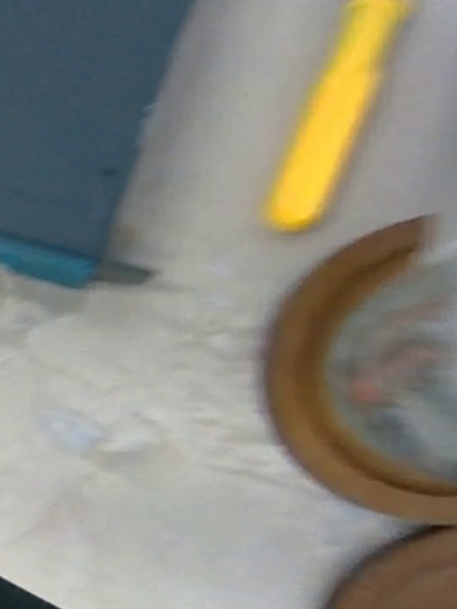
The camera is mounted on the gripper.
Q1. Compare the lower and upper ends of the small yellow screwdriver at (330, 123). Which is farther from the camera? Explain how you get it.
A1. Ends: upper (385, 0); lower (284, 230)
Axis, lower to upper (right, down, forward): x=0.30, y=-0.94, z=0.18
Result: upper

